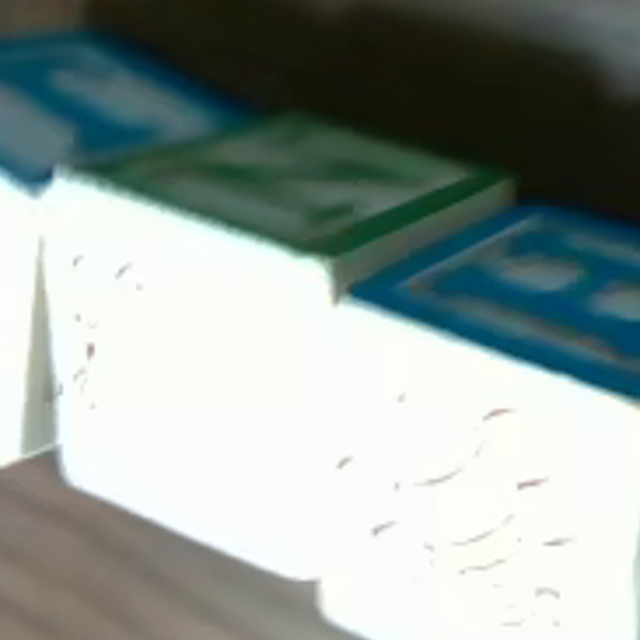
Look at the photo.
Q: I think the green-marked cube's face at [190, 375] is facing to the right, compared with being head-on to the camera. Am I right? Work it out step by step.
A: Normal (right, down, forward): (-0.61, 0.33, -0.72)
Result: no
